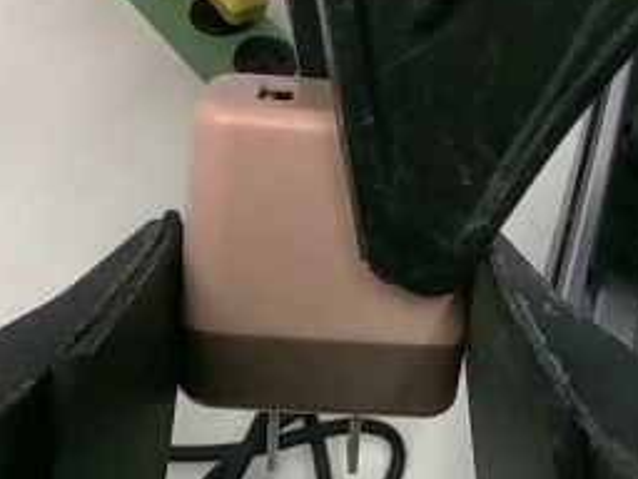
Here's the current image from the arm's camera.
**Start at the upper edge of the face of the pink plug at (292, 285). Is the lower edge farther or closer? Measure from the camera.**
farther

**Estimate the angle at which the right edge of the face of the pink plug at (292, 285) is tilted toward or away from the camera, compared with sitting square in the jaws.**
0°

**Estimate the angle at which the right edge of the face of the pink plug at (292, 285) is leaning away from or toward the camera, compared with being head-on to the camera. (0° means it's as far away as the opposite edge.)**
toward by 5°

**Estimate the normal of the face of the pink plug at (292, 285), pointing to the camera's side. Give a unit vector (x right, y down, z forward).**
[-0.06, 0.32, -0.95]

